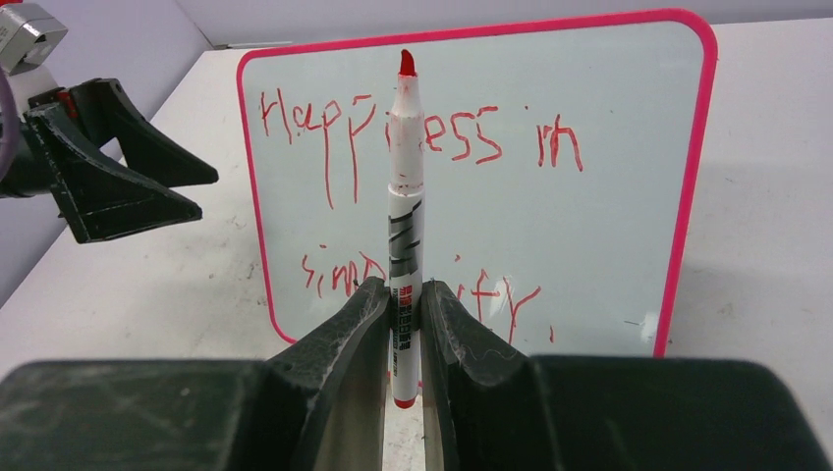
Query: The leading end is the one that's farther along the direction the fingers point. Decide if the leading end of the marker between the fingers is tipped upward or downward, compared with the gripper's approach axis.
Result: up
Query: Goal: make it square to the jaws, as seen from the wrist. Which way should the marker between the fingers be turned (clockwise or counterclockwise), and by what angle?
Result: 0°
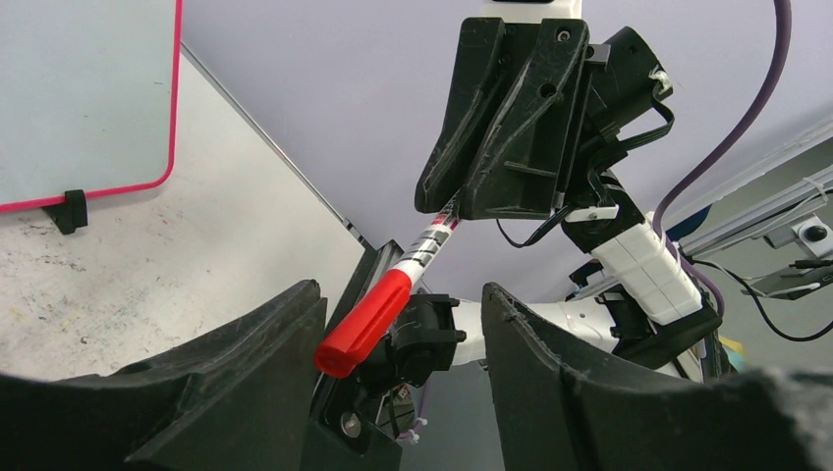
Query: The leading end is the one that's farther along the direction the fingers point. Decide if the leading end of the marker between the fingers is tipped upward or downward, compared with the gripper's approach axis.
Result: down
